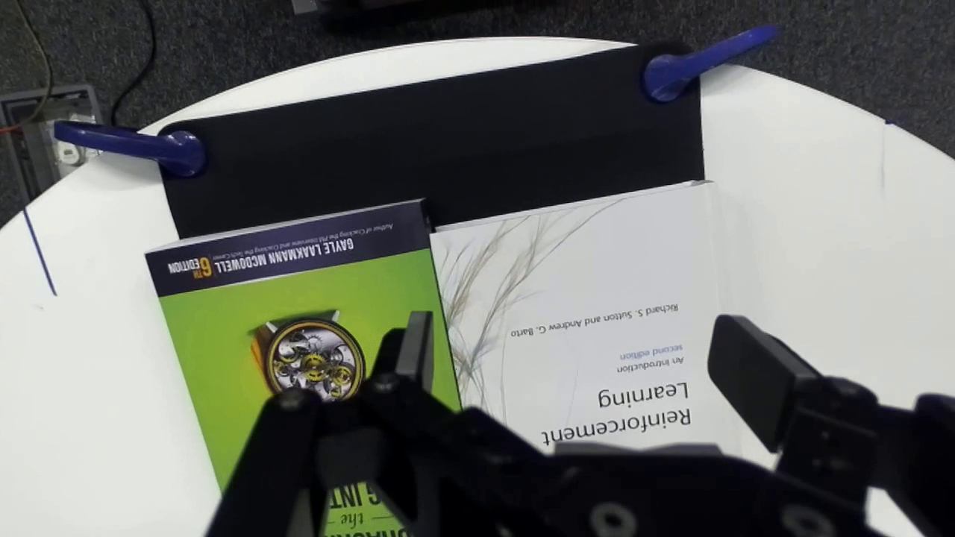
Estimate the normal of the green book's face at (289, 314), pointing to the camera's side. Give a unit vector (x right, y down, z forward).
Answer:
[0.00, 0.16, -0.99]
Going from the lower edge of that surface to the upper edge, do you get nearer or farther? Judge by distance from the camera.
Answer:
Nearer.
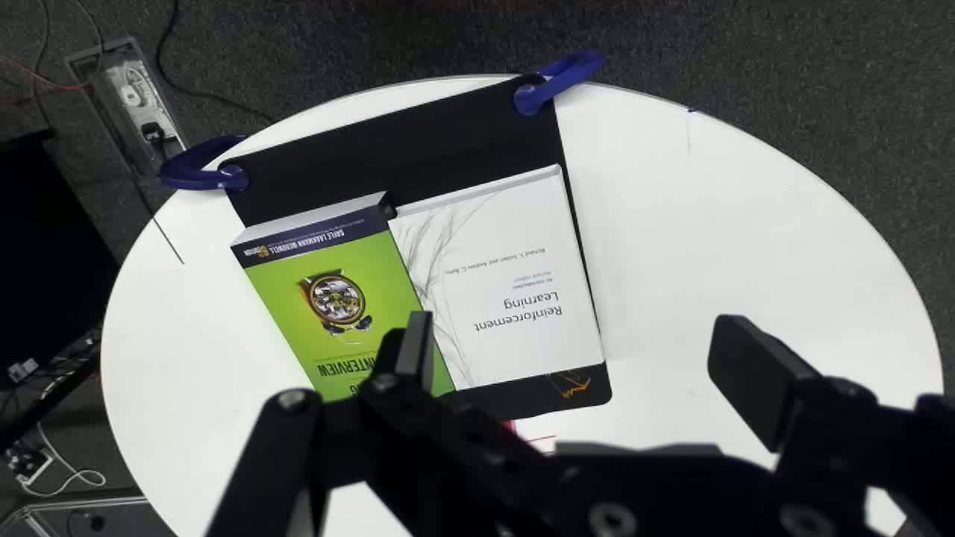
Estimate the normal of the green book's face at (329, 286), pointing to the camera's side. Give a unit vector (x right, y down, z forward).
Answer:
[-0.07, 0.46, -0.89]
